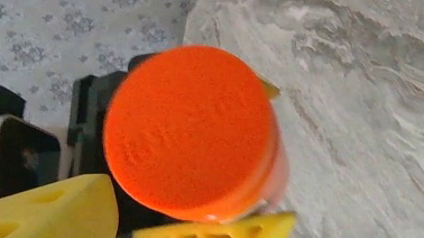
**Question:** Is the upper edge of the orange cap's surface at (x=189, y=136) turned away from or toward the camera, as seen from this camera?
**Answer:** Away

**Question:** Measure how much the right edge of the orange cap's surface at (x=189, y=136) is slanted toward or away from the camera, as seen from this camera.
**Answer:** Toward by 15°

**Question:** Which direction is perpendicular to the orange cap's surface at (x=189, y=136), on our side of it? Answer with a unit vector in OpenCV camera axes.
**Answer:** (-0.20, -0.23, -0.95)

